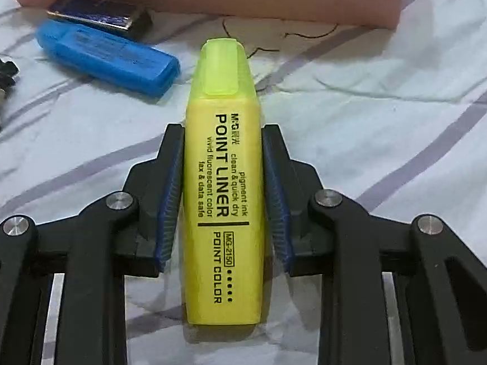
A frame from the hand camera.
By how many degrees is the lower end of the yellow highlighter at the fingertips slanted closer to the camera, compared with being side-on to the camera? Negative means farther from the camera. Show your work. Ends: lower (220, 324); upper (223, 38)
Axis, upper to lower (right, down, forward): (0.01, 0.98, -0.18)
Result: 13
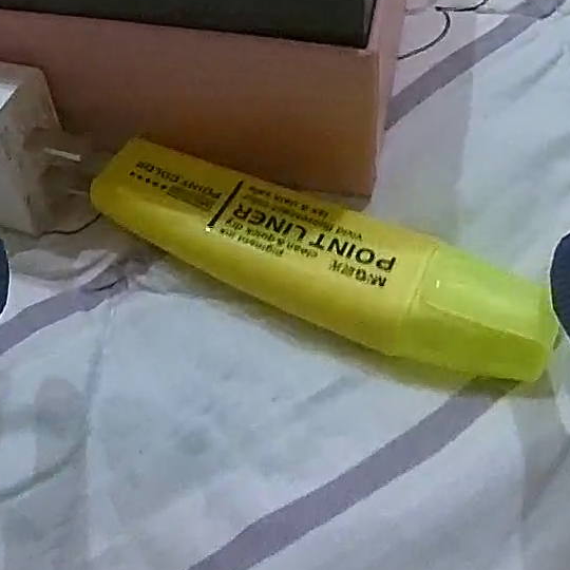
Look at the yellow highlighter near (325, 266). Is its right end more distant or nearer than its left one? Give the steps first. Ends: right (555, 351); left (100, 164)
Axis, left to right (right, down, forward): (0.87, 0.40, -0.30)
Result: nearer
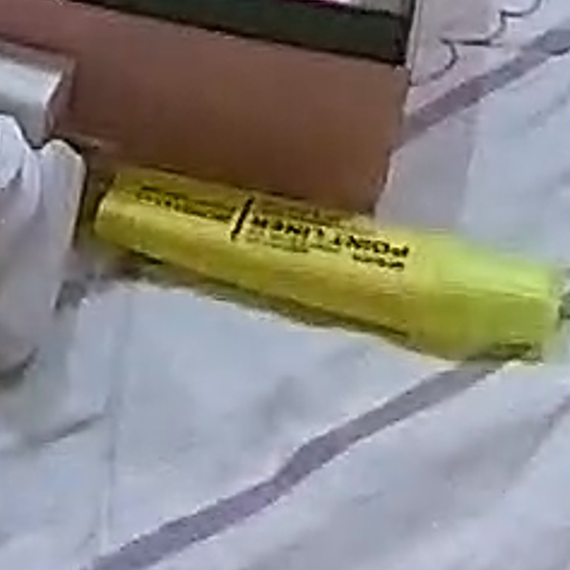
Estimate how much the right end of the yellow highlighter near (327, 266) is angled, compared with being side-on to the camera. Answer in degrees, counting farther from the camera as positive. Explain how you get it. Ends: right (558, 320); left (100, 198)
Axis, left to right (right, down, forward): (0.95, 0.30, -0.12)
Result: -6
